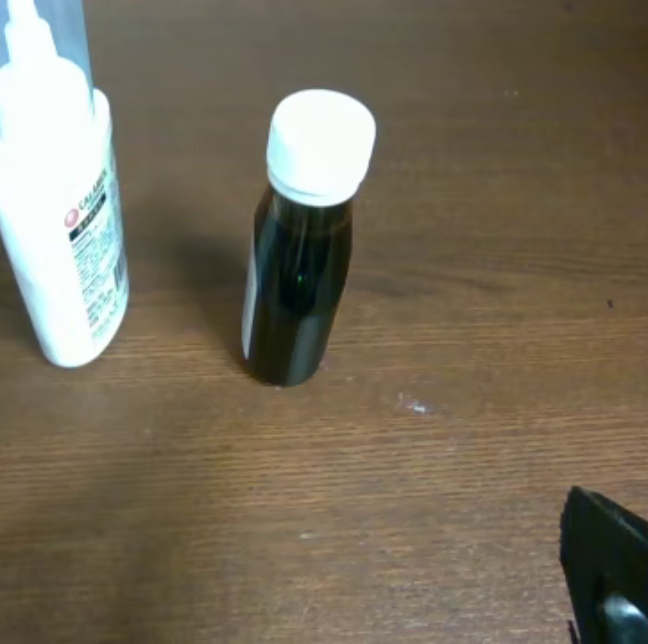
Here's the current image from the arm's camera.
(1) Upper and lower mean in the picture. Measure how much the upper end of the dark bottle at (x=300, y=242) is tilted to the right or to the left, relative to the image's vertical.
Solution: To the right by 10°
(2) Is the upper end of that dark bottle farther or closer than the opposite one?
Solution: Closer
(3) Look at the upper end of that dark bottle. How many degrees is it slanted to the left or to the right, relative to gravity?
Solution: To the left by 1°
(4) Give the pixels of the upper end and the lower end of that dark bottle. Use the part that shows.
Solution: (x=327, y=91) and (x=274, y=384)
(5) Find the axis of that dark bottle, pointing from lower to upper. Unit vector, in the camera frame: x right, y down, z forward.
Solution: (0.17, -0.72, -0.67)
